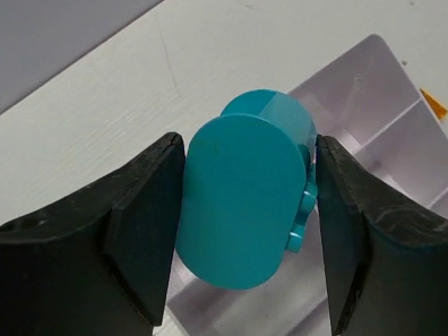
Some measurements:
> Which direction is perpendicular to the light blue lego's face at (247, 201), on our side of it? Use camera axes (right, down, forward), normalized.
(-0.24, 0.32, -0.92)
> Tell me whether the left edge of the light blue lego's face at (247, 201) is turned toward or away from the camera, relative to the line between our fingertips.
away from the camera
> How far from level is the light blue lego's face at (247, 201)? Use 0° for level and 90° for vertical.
38°
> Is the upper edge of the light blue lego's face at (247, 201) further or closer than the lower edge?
closer
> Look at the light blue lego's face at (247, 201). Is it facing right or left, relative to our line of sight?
left
